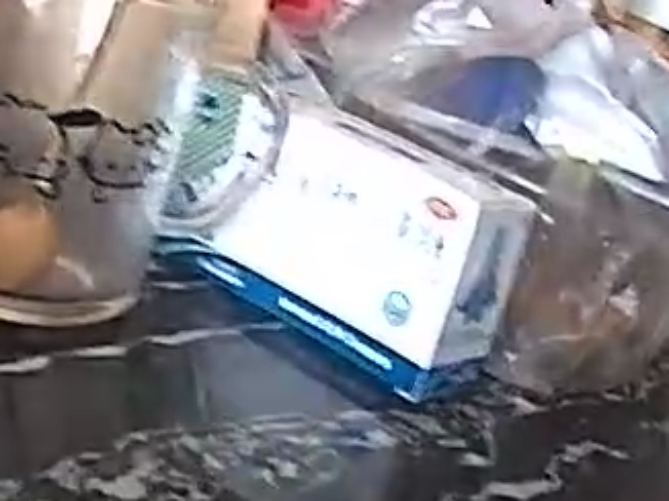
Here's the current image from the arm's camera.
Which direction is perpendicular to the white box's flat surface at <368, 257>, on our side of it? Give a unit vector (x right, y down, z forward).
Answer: [-0.57, 0.06, -0.82]
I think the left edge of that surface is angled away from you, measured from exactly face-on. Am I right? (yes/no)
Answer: Yes
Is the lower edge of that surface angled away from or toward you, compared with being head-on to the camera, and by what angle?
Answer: 4° away
